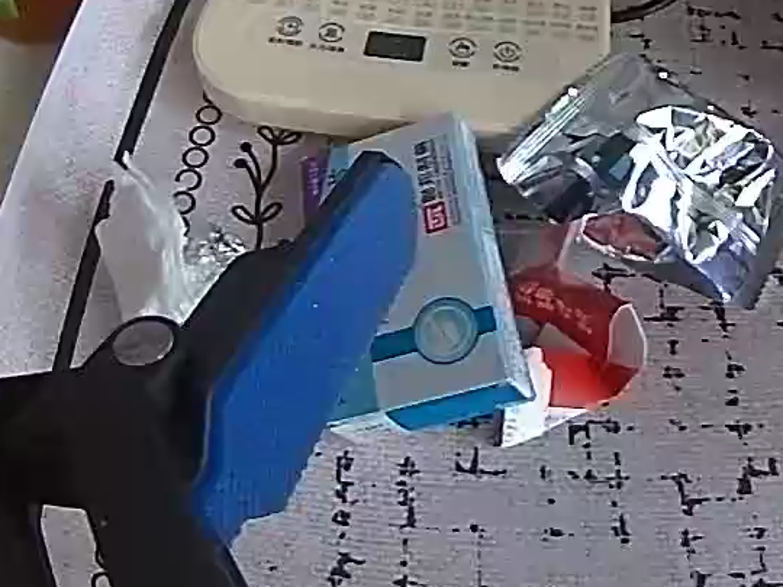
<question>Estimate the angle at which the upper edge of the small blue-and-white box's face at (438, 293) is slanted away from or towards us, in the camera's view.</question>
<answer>Away by 24 degrees.</answer>
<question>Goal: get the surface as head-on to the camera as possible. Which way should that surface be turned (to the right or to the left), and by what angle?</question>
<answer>Turn it right by 24 degrees.</answer>
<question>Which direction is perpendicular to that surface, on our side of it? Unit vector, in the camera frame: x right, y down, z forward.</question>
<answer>(-0.41, -0.39, -0.83)</answer>
